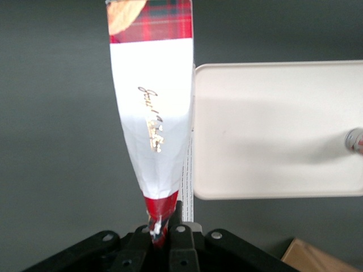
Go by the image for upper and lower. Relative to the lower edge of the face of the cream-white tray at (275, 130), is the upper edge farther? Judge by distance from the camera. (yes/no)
no
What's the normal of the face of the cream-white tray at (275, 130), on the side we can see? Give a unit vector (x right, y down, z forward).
[-0.02, 0.17, -0.98]
